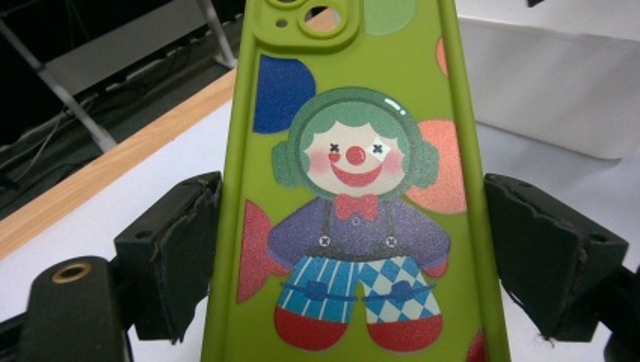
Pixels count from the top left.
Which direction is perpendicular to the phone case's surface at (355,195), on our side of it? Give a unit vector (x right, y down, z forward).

[0.01, -0.32, -0.95]

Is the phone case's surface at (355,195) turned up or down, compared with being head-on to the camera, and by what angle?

16° up

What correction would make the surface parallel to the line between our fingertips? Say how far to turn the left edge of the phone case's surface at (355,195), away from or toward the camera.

Turn it 1° away from the camera

